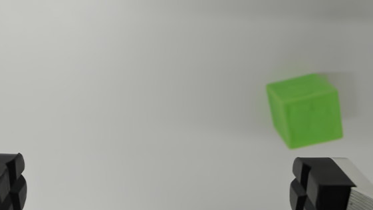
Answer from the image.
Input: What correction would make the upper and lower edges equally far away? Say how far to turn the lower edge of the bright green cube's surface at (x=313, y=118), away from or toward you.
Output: turn it toward me by 21°
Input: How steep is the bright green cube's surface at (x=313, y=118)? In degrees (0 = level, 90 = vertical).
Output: 4°
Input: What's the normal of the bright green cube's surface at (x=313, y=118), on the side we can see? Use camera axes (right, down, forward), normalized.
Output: [-0.03, 0.31, -0.95]
